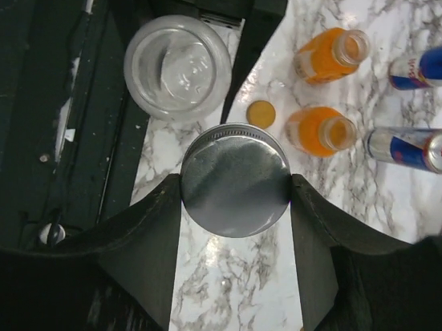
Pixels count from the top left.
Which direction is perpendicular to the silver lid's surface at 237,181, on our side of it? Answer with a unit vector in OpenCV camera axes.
x=-0.03, y=0.33, z=-0.94
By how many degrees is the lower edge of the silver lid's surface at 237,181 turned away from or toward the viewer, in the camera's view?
22° away from the viewer
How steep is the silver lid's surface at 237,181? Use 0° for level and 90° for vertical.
13°
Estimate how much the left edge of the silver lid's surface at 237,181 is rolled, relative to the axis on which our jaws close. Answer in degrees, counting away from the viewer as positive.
-3
